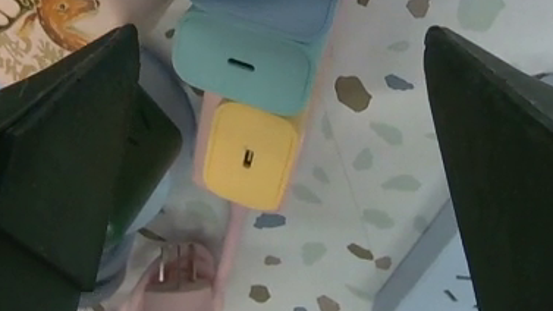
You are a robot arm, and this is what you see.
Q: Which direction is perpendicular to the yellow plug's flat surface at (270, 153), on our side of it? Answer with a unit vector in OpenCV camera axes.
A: x=-0.26, y=0.66, z=-0.70
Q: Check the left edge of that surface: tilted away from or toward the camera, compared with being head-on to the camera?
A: away
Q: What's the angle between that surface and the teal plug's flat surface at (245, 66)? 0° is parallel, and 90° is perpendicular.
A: 0 degrees
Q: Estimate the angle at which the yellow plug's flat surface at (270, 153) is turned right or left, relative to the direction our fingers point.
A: 16 degrees left
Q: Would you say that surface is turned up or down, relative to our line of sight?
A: down
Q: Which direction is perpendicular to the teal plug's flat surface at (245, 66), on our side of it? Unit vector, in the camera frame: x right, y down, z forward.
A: x=-0.26, y=0.66, z=-0.70
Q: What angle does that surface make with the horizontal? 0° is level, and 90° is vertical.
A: 1 degree
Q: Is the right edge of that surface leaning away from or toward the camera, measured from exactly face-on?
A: toward
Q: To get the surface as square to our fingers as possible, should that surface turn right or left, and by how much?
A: turn it 16 degrees right
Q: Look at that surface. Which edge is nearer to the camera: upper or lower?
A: upper
